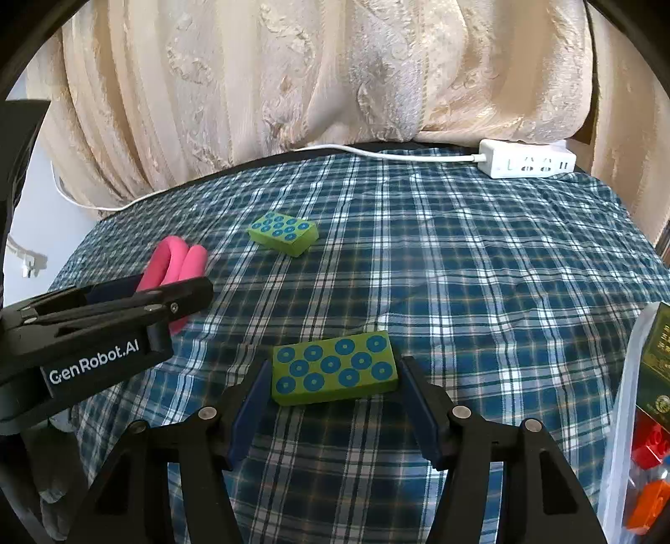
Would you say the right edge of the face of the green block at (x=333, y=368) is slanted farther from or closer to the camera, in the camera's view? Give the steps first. Normal (right, down, forward): [-0.13, -0.72, -0.68]
Result: Closer
